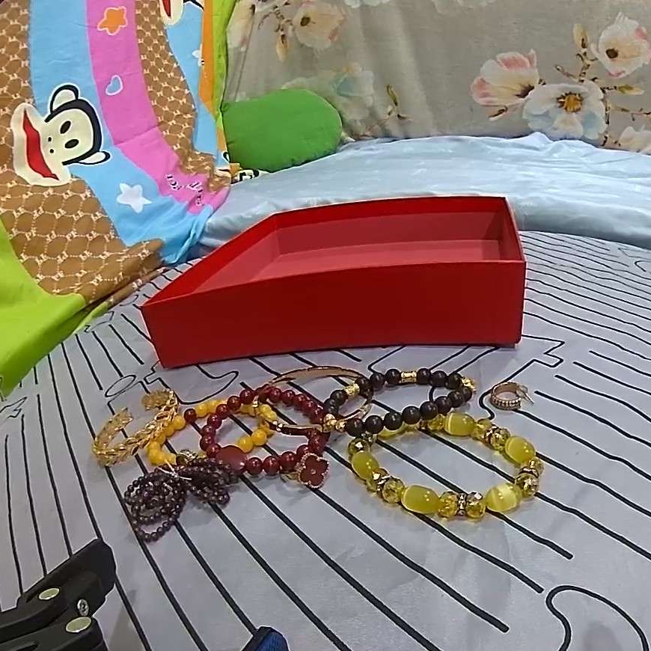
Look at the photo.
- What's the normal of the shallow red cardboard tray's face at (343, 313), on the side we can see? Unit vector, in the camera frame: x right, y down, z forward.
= (-0.24, 0.46, -0.85)
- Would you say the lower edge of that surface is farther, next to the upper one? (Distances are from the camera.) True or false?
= true
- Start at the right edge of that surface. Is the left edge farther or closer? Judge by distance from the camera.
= farther
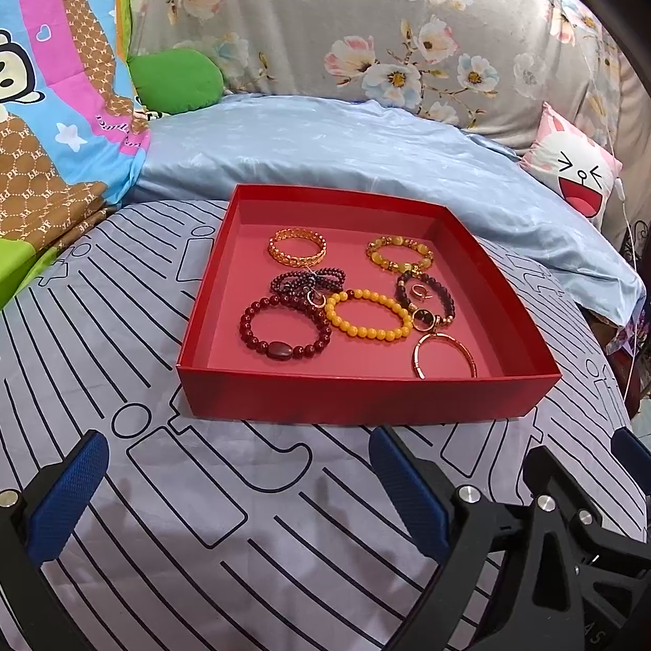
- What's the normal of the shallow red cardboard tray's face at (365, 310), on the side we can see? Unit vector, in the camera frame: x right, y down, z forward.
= (0.15, -0.69, -0.71)
